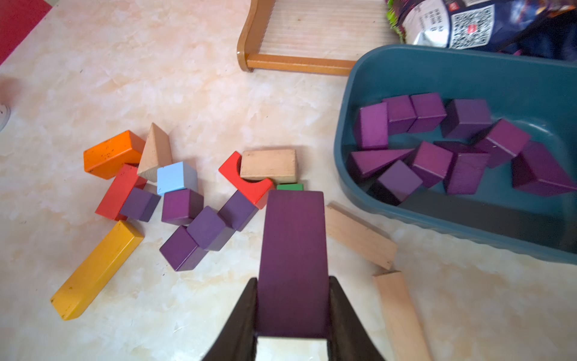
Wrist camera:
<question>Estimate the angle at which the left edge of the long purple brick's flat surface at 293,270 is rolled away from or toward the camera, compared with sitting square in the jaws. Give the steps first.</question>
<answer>Normal (right, down, forward): (-0.02, -0.50, -0.86)
Line between the fingertips: (1.00, 0.01, -0.01)
Result: Away by 1 degree</answer>
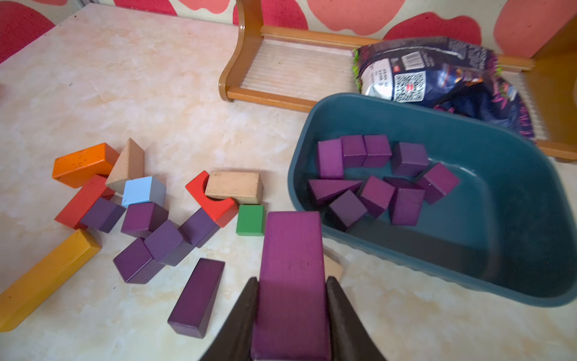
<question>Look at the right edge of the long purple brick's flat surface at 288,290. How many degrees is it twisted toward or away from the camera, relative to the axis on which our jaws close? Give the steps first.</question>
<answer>Normal (right, down, forward): (-0.04, -0.66, -0.75)
Line between the fingertips: (1.00, 0.01, -0.01)
Result: Toward by 2 degrees</answer>
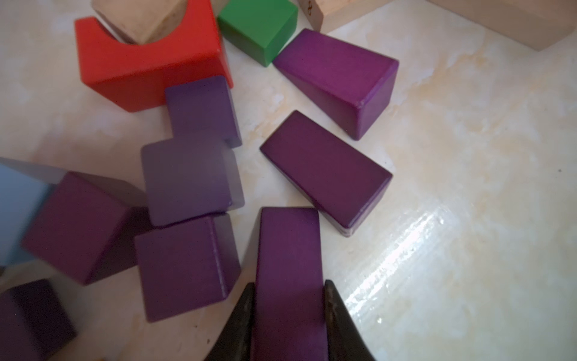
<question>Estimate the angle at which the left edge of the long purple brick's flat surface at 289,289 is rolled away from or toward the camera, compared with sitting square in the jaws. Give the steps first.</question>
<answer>Normal (right, down, forward): (0.00, -0.37, -0.93)
Line between the fingertips: (1.00, 0.00, 0.02)
Result: Away by 1 degree</answer>
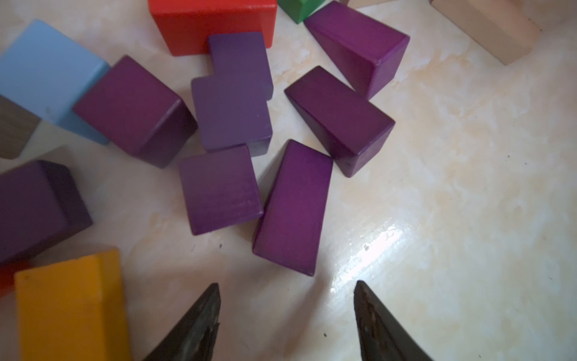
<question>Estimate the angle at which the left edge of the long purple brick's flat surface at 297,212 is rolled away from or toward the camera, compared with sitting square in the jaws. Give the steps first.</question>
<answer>Normal (right, down, forward): (0.21, -0.39, -0.90)
Line between the fingertips: (1.00, 0.00, 0.02)
Result: Toward by 12 degrees</answer>
